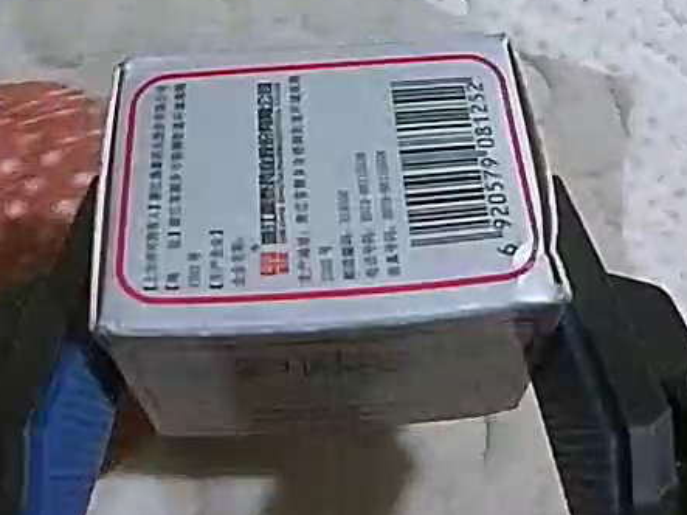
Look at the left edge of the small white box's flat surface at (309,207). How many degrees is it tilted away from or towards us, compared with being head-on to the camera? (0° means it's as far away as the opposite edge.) away from us by 3°
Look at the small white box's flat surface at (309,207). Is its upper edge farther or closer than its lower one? farther
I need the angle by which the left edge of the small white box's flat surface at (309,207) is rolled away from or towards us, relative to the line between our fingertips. away from us by 3°
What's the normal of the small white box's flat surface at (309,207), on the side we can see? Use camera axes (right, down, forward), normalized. [-0.02, -0.48, -0.88]
